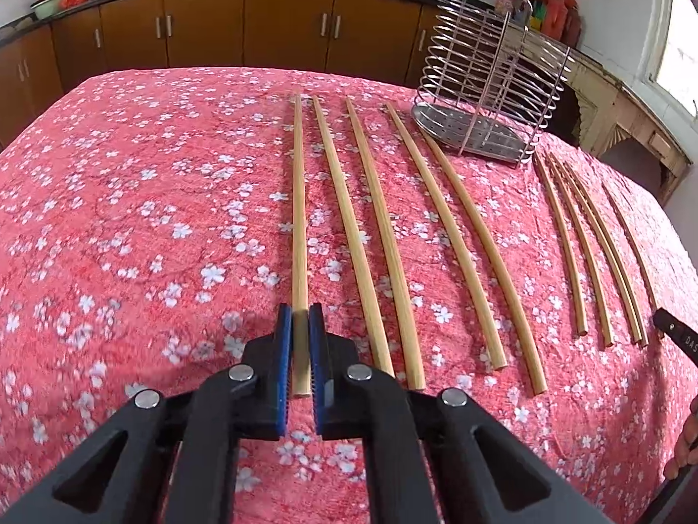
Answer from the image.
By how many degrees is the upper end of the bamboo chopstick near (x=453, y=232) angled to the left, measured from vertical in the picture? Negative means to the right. 23
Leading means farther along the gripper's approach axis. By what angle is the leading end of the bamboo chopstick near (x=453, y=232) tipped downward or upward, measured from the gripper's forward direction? upward by 33°
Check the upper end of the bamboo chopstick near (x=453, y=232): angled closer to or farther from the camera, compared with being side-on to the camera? farther from the camera
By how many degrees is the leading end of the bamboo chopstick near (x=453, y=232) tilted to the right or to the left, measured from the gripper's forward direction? to the left by 1°
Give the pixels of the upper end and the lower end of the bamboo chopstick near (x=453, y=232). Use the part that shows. (x=386, y=104) and (x=500, y=368)
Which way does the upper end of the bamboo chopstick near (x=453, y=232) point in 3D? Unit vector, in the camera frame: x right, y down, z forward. [-0.12, -0.80, 0.59]
